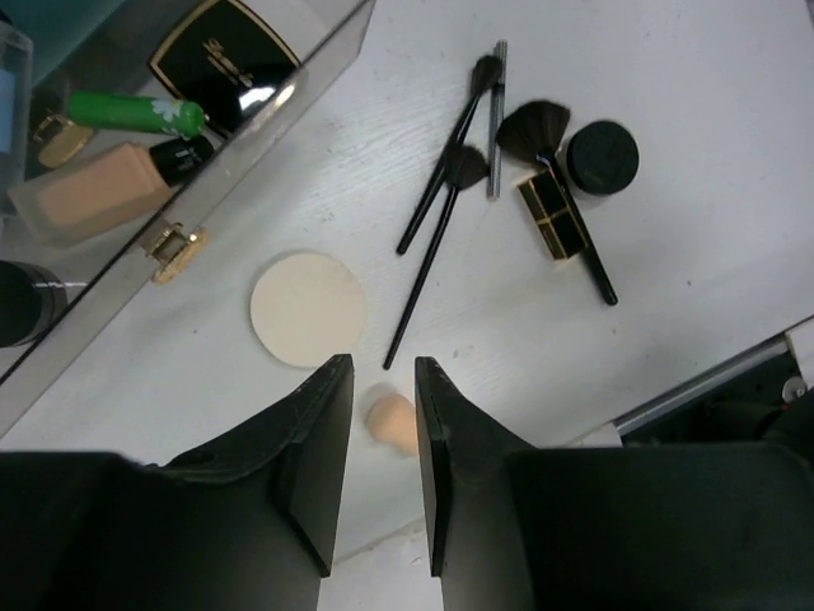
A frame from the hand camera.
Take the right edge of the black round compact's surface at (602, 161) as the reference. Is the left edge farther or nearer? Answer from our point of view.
nearer
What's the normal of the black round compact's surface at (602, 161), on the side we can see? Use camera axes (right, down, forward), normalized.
[0.16, 0.02, -0.99]
